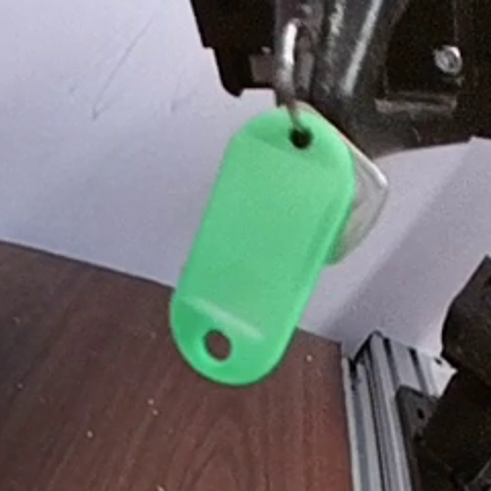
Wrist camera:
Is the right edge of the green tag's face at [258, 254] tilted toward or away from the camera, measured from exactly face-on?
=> Toward.
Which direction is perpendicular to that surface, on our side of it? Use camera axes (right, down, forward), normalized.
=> x=-0.43, y=0.04, z=-0.90
